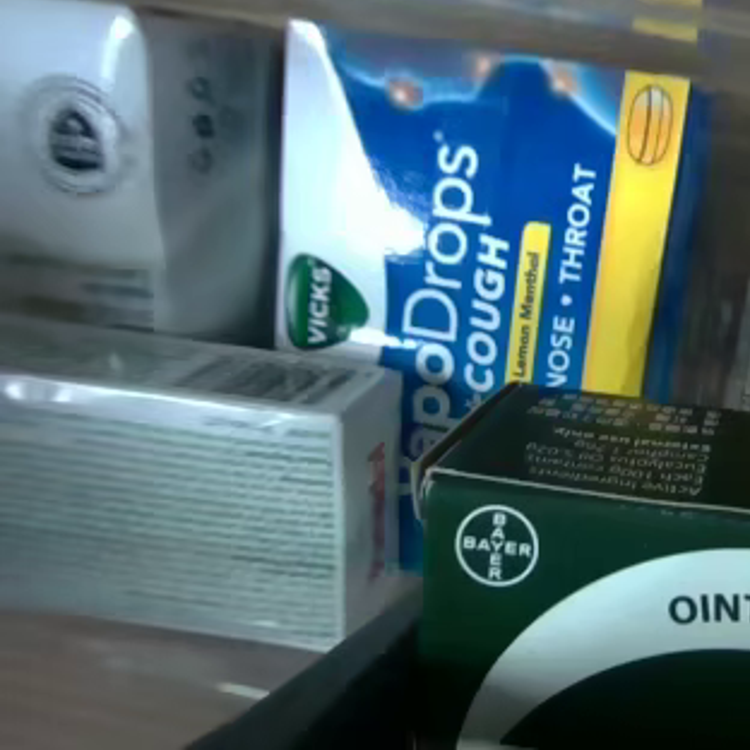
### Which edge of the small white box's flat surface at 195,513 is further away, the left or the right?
left

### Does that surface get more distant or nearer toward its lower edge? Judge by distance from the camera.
more distant

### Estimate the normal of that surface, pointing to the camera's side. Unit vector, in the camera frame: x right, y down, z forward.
x=-0.49, y=0.32, z=-0.81

